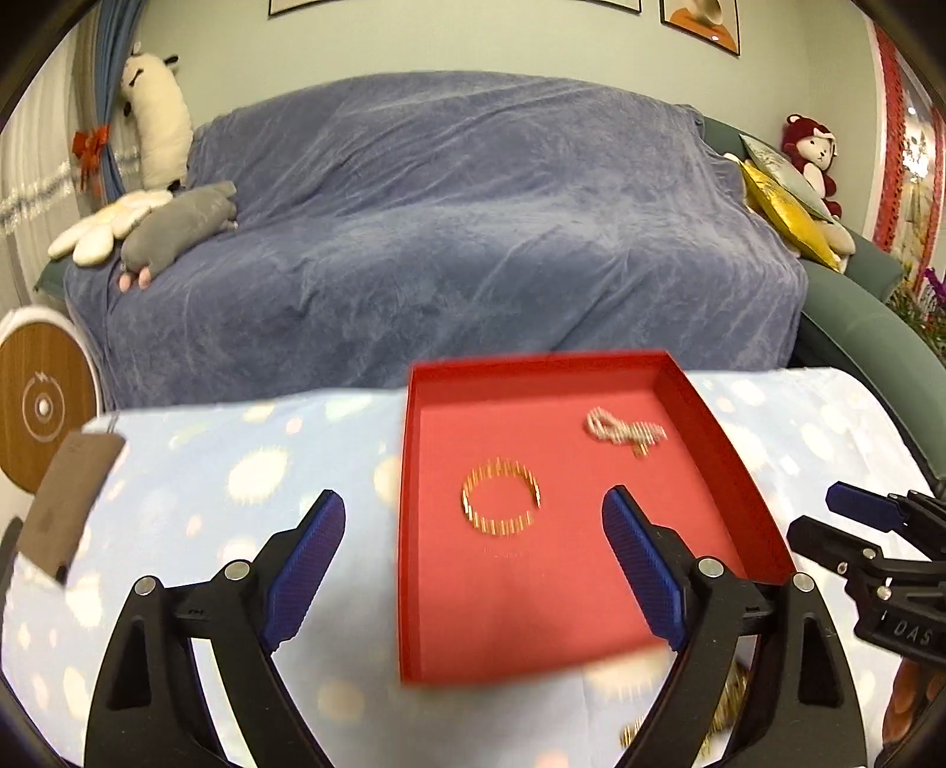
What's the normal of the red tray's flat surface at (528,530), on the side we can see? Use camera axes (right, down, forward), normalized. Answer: (-0.02, -0.76, -0.65)
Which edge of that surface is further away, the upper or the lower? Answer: The upper edge.
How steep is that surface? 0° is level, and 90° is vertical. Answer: 1 deg.
